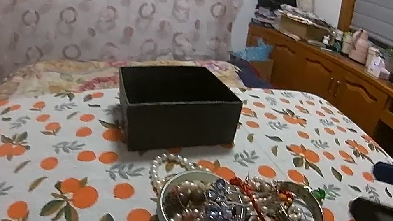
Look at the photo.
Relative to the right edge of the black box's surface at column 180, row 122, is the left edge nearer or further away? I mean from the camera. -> nearer
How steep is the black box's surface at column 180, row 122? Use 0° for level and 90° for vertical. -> 89 degrees
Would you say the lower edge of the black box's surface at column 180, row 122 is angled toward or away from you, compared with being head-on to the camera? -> away from me
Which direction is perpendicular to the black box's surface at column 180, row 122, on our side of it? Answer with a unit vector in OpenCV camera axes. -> x=0.31, y=0.48, z=-0.82
